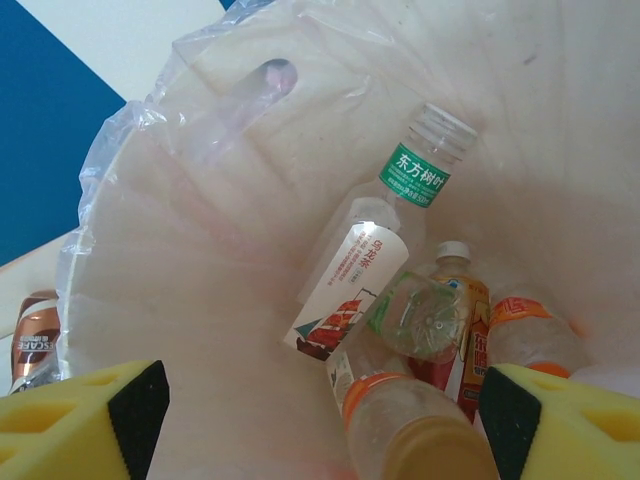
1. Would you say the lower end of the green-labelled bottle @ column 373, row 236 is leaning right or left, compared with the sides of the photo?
Left.
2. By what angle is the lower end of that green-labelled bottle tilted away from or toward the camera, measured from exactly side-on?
Away by 8°.
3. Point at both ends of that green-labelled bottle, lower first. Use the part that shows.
column 299, row 351 and column 449, row 114
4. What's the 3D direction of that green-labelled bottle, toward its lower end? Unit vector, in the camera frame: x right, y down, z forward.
x=-0.51, y=0.84, z=0.20
